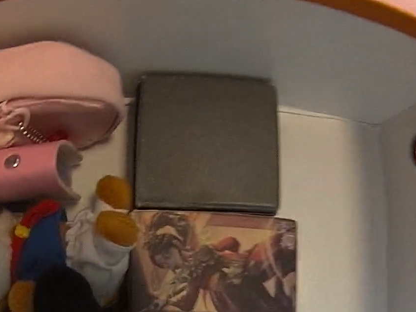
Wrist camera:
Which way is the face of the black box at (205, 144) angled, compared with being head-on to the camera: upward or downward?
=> up
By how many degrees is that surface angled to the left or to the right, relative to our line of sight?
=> right by 13 degrees
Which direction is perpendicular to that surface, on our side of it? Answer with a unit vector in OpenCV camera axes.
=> (0.23, -0.26, -0.94)
